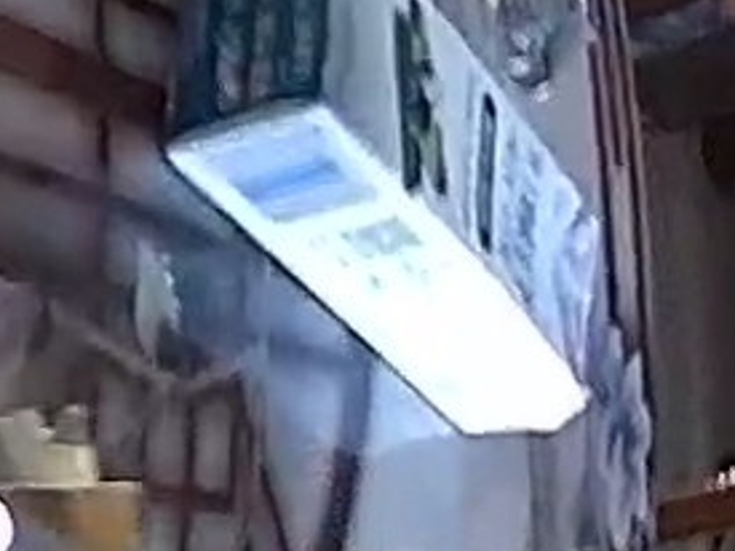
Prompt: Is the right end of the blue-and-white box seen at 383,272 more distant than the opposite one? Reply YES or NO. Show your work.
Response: Ends: right 554,448; left 203,100
Axis, left to right (right, down, forward): x=0.47, y=0.41, z=0.78
Result: YES

